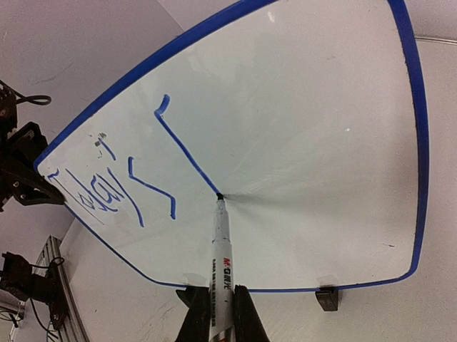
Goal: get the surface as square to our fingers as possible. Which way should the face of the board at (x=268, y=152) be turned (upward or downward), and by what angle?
turn it 16 deg upward

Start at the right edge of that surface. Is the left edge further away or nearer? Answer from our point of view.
further away

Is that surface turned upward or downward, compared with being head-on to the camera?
downward

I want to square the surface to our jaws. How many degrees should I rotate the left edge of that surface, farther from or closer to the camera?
turn it 17 deg closer to the camera

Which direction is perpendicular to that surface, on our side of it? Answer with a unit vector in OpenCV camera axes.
(-0.27, 0.64, -0.72)

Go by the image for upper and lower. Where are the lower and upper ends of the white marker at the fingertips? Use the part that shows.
(x=221, y=341) and (x=221, y=194)

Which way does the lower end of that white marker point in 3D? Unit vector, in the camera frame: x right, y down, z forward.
(0.03, 0.48, -0.88)

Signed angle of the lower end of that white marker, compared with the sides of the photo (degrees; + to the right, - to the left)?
0

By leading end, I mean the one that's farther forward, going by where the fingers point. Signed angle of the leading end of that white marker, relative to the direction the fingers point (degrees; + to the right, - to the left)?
0

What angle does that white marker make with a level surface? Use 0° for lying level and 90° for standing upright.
20 deg

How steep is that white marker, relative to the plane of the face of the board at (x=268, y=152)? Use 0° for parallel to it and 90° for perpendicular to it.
68 deg

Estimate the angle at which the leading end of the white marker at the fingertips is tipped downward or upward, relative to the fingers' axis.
2 deg upward

